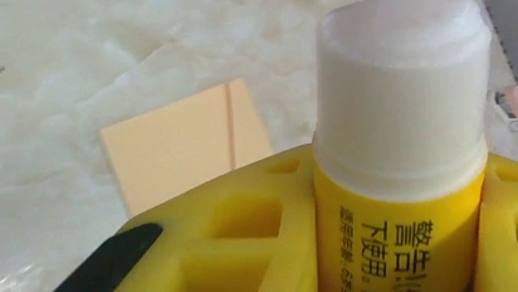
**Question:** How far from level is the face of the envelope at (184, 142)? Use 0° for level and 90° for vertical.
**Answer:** 0°

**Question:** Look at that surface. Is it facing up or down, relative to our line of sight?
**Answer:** up

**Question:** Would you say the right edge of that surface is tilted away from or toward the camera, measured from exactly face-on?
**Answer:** away

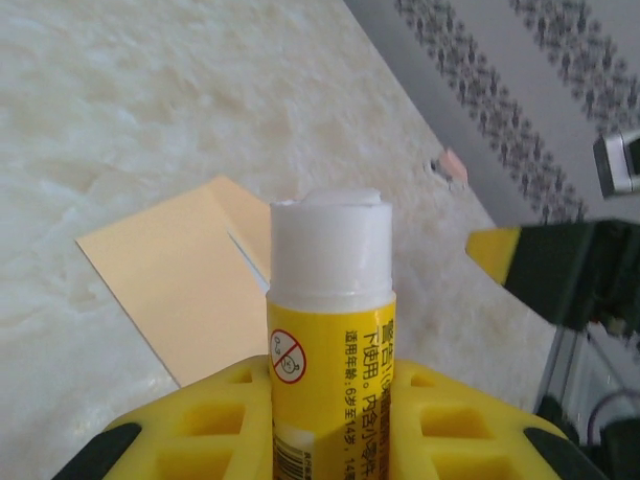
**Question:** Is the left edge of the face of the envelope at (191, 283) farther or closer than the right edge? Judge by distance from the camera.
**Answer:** closer

